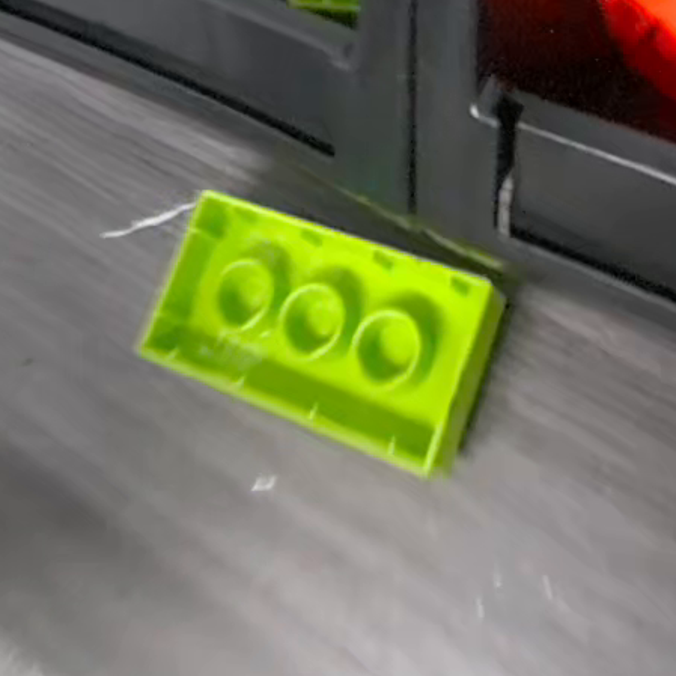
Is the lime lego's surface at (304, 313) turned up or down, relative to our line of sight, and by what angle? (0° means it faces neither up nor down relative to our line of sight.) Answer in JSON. {"direction": "up", "degrees": 12}
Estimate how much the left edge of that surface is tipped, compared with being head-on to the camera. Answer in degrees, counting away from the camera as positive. 28
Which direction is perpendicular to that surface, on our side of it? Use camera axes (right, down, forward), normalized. (-0.44, -0.16, -0.88)
